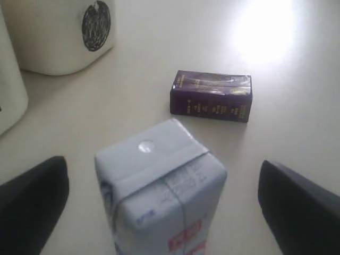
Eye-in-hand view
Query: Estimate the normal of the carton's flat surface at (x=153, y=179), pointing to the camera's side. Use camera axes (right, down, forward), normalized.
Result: x=-0.01, y=-0.71, z=-0.70
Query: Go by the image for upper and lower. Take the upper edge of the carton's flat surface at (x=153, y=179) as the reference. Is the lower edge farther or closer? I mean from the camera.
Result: closer
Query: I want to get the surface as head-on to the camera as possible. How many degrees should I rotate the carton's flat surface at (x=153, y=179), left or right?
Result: turn it right by 4°
